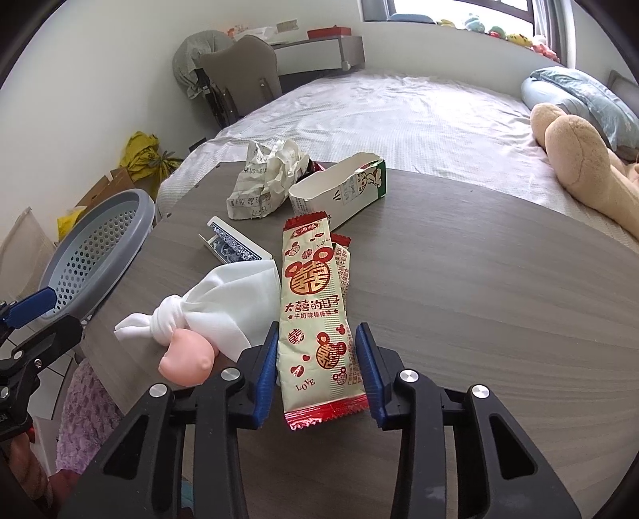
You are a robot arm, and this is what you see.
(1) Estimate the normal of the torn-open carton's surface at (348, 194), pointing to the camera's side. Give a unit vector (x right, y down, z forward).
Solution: [0.62, 0.47, -0.63]
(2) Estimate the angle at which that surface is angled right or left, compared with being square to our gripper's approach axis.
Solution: Right by 41 degrees.
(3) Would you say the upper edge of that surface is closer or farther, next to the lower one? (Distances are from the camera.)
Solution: Closer.
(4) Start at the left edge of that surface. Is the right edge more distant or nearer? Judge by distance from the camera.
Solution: More distant.
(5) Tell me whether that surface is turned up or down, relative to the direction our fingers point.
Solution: Down.
